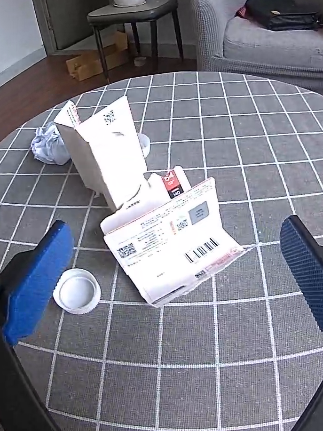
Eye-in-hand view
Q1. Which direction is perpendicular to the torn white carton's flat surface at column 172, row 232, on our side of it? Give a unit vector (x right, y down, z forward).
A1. x=0.45, y=0.58, z=-0.69

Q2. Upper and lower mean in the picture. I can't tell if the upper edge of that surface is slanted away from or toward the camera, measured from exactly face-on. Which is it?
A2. Toward.

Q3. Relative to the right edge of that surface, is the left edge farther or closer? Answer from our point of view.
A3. Closer.

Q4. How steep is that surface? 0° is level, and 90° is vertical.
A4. 82 degrees.

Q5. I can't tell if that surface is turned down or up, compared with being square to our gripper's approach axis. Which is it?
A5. Down.

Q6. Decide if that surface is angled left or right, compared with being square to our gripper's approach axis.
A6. Right.

